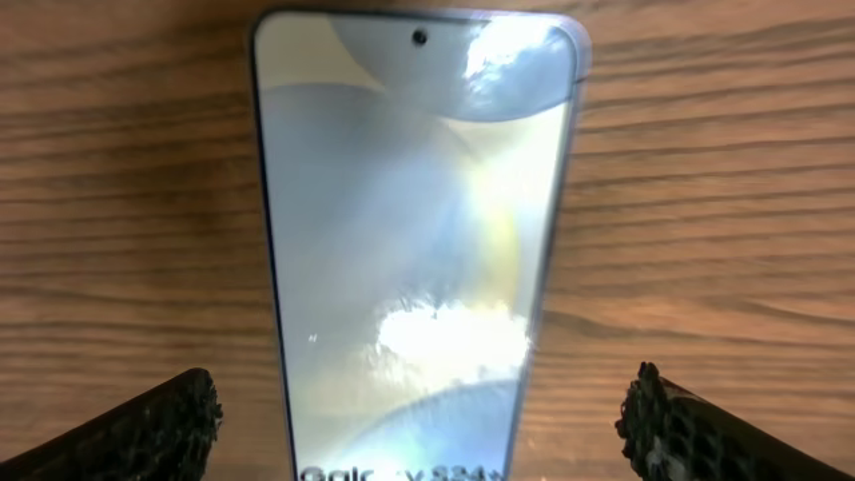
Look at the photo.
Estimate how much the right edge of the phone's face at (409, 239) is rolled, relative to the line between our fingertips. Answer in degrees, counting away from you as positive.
3
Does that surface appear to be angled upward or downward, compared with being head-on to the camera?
Down.
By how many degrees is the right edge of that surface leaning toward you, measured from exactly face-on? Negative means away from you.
0
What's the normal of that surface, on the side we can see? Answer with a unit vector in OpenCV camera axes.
x=0.04, y=0.41, z=-0.91
